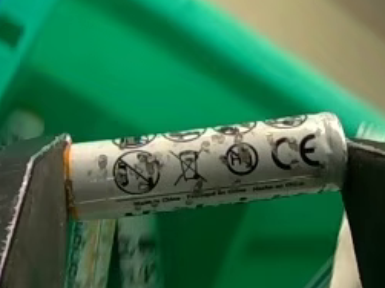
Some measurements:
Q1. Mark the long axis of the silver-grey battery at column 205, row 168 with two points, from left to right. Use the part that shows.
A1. column 67, row 186 and column 347, row 149

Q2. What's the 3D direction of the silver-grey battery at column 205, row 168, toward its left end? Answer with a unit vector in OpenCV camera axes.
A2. [-0.99, 0.13, 0.01]

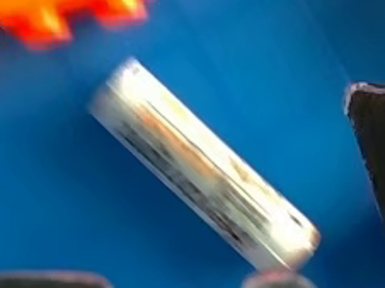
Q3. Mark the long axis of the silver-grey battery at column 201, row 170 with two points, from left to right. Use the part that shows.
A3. column 107, row 81 and column 301, row 265

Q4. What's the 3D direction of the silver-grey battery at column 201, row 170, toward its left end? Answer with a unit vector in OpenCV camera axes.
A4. [-0.72, -0.69, -0.09]

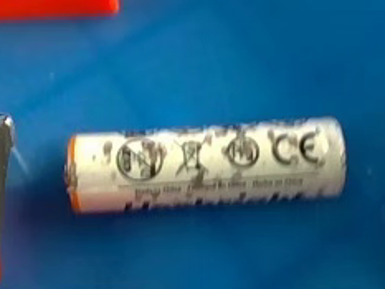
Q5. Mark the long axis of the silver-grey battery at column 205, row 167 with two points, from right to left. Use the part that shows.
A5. column 346, row 154 and column 66, row 180

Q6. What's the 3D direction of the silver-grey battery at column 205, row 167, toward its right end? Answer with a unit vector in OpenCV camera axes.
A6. [0.99, -0.09, 0.11]

